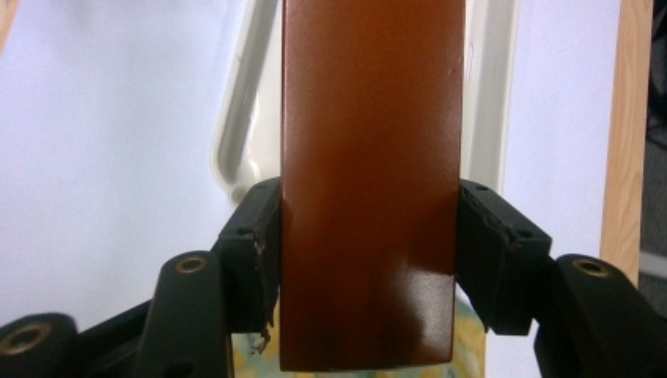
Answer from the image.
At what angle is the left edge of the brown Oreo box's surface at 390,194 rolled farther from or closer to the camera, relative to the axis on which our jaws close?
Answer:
4 degrees closer
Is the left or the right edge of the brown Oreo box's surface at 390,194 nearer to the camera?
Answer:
left
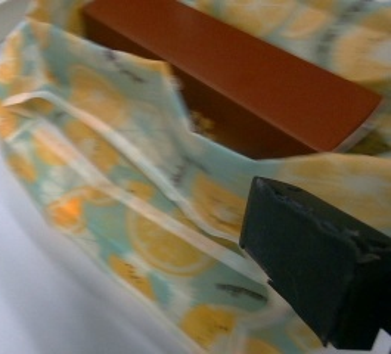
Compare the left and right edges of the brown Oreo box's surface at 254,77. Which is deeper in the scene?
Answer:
right
